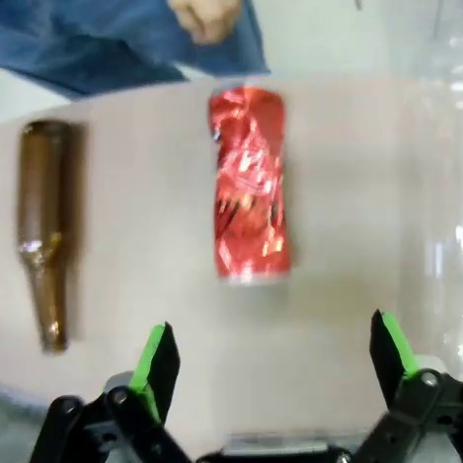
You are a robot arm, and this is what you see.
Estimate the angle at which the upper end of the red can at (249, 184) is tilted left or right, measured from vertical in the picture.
0 deg

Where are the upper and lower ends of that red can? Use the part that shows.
(249, 86) and (250, 282)

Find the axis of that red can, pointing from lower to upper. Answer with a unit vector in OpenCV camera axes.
x=-0.01, y=-1.00, z=0.00

